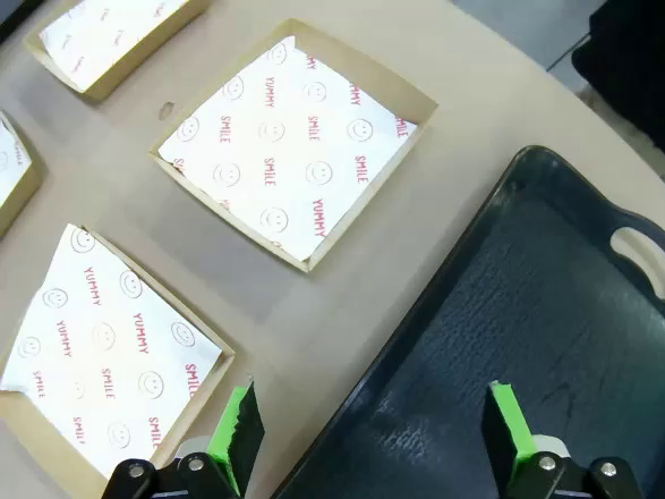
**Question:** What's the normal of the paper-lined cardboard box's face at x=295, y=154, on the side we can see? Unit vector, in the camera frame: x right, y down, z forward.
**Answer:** [0.03, -0.24, -0.97]

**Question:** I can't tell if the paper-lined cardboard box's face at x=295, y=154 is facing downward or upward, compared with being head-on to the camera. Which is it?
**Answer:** Up.

